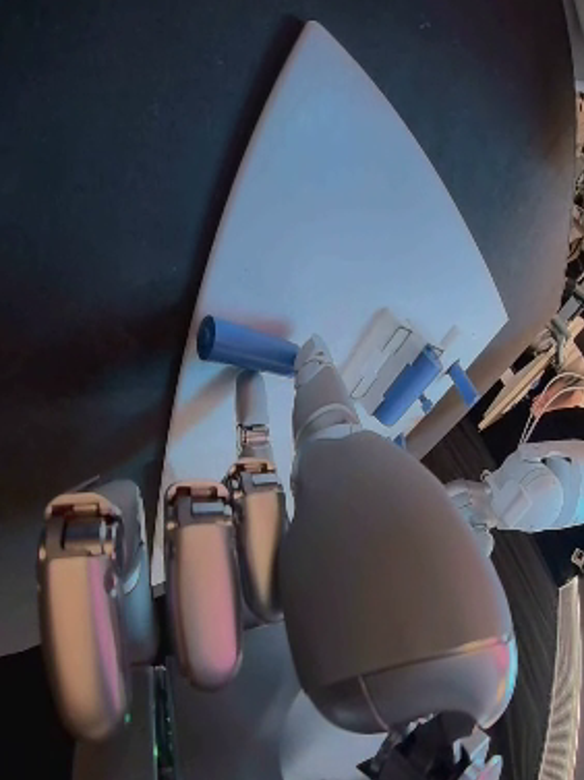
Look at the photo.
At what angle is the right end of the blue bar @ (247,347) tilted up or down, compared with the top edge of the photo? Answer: Down by 13°
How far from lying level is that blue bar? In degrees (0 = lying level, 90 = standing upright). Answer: 5°
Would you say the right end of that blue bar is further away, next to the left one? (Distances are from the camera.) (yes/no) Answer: Yes
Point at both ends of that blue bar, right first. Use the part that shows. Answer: (297,360) and (197,336)
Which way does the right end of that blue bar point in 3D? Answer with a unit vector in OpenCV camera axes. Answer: x=0.76, y=0.11, z=0.64
